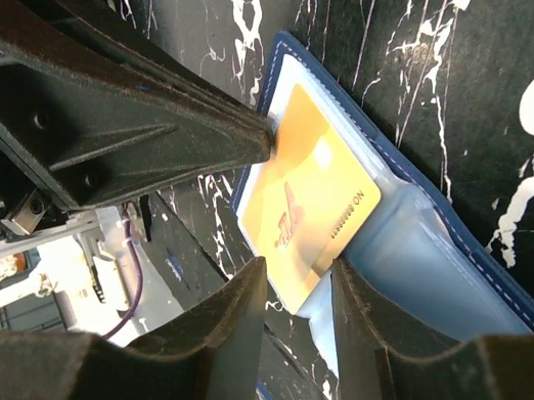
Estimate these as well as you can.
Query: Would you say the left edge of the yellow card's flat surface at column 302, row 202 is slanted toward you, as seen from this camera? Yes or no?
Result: no
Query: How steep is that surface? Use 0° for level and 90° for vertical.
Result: 7°
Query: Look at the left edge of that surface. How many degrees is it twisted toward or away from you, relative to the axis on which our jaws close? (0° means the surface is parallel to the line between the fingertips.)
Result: 55° away
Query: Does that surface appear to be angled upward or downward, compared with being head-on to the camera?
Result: down
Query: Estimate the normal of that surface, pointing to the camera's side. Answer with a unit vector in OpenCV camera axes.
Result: (-0.86, 0.18, -0.48)
